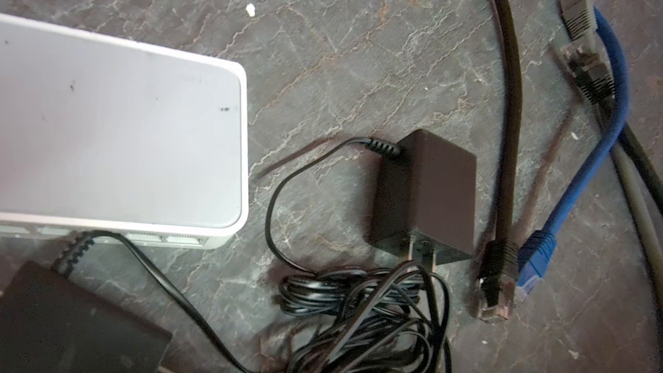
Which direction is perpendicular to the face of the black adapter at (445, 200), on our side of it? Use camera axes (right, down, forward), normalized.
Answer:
x=0.51, y=-0.37, z=-0.77
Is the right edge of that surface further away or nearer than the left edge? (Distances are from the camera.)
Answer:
further away
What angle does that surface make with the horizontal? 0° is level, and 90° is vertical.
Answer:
1°
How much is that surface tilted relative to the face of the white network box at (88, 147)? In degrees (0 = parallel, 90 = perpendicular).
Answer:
1°
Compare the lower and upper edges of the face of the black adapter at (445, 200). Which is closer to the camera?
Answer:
lower
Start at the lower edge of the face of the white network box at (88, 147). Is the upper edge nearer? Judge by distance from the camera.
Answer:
no
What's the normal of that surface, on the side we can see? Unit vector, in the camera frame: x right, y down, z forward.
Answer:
x=0.52, y=-0.38, z=-0.77
